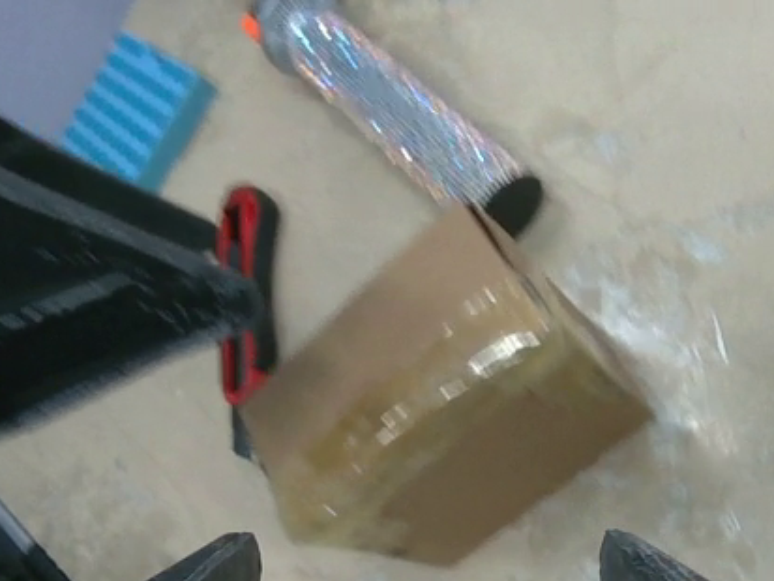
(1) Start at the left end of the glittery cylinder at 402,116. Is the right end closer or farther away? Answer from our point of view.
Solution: closer
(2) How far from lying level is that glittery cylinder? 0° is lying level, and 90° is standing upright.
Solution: 1°
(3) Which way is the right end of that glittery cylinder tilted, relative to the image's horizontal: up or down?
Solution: down
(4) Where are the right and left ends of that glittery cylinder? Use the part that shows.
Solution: 532,218 and 257,2
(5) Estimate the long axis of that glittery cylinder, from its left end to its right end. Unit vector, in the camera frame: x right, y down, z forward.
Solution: x=0.51, y=0.53, z=-0.68
